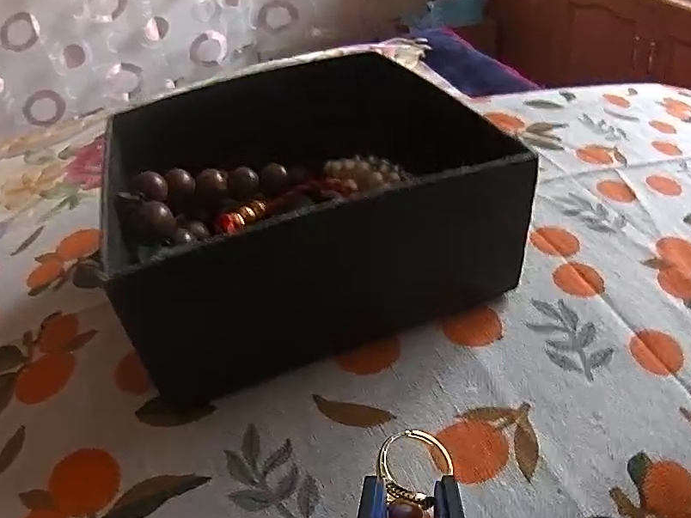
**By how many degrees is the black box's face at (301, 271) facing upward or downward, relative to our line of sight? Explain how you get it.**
Normal (right, down, forward): (0.36, 0.57, -0.74)
Result: downward by 37°

